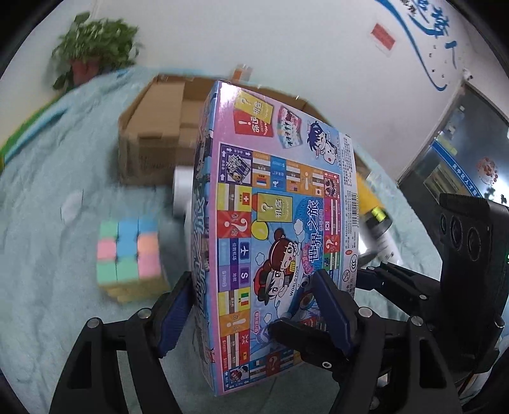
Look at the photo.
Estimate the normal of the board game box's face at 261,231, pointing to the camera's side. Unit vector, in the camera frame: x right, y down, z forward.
(0.50, -0.07, -0.86)

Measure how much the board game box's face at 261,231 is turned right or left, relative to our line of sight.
32° right

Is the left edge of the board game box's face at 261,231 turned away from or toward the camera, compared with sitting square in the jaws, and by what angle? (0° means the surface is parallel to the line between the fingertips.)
30° toward

